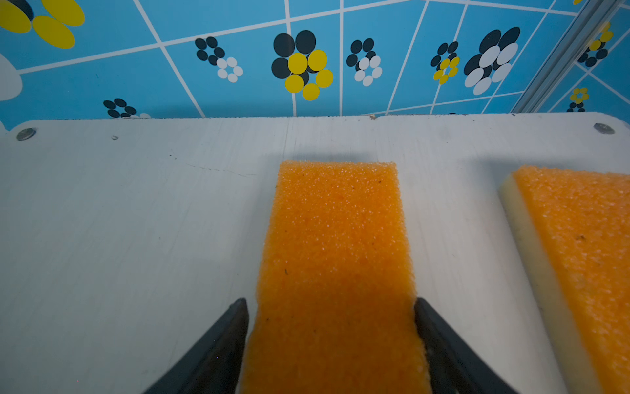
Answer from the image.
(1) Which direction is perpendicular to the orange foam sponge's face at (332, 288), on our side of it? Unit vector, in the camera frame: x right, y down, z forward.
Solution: (-0.07, -0.61, -0.79)
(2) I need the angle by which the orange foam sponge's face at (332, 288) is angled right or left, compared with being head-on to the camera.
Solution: 0°
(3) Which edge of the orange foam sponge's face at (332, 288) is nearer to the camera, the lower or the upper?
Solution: Lower
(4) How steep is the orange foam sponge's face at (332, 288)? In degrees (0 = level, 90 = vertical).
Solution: 6°
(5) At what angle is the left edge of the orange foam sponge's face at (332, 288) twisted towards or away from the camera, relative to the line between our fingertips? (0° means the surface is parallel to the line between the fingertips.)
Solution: Away by 1°
